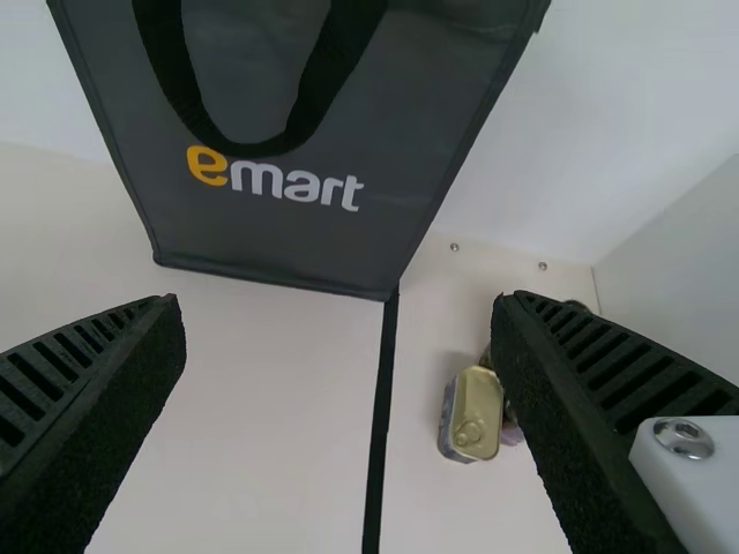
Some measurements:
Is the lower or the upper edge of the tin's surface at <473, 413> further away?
upper
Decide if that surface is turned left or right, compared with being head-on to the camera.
right
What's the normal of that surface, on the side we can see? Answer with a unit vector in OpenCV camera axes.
(0.19, -0.47, -0.86)
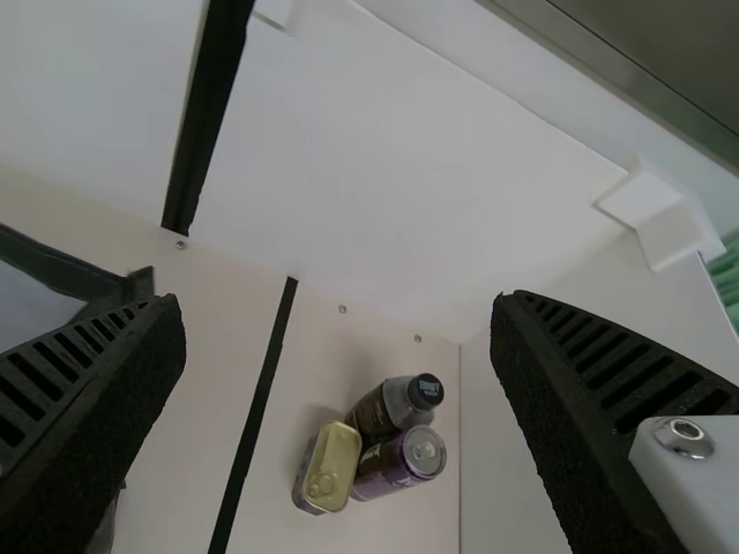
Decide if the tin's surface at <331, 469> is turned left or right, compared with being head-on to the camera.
right
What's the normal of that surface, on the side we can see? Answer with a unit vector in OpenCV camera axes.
(0.44, -0.50, -0.75)
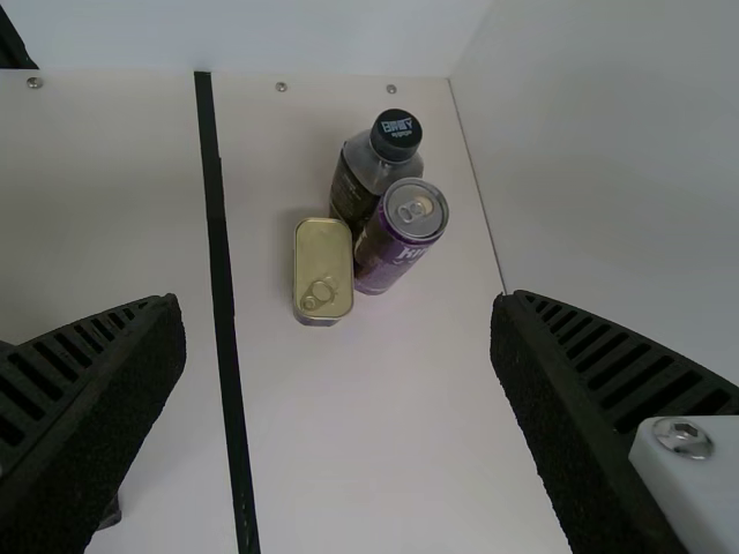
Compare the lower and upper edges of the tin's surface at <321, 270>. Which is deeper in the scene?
upper
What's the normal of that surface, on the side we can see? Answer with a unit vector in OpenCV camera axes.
(0.22, -0.28, -0.94)
